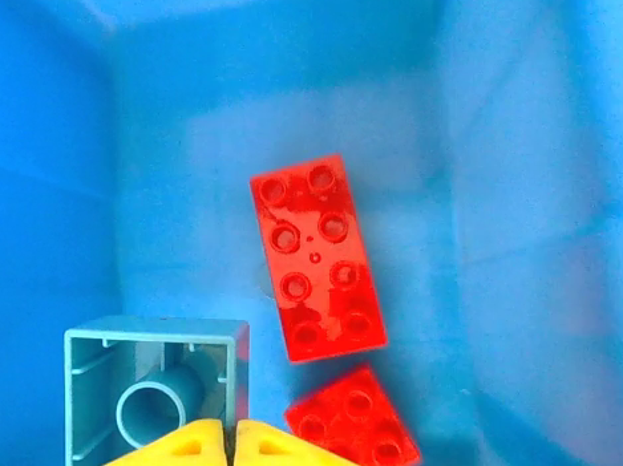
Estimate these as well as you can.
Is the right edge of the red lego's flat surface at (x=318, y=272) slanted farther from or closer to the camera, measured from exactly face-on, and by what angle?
3 degrees closer

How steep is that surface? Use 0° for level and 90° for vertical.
3 degrees

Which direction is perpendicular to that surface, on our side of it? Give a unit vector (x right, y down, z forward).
(-0.07, -0.14, -0.99)

